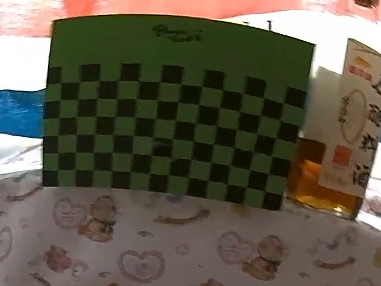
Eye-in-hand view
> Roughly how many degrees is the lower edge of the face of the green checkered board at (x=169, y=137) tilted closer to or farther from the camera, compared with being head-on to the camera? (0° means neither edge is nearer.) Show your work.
Normal (right, down, forward): [-0.02, 0.09, -1.00]
Result: 4° farther from the camera
